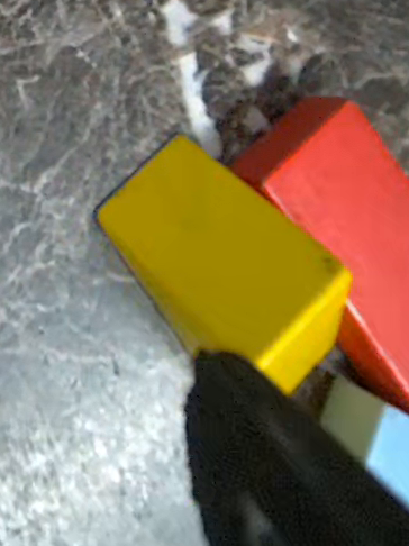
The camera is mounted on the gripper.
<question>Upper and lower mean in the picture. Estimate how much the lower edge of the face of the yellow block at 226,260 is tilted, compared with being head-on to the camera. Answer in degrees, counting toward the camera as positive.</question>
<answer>23</answer>
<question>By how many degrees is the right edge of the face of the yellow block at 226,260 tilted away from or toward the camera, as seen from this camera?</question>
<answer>away by 1°</answer>
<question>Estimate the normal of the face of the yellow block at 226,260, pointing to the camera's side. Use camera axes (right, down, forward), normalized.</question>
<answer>x=0.00, y=-0.38, z=-0.92</answer>
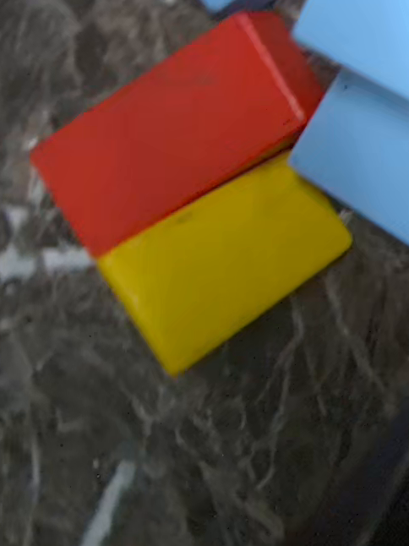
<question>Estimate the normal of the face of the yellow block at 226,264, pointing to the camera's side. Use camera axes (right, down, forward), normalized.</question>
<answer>x=0.02, y=-0.09, z=-1.00</answer>
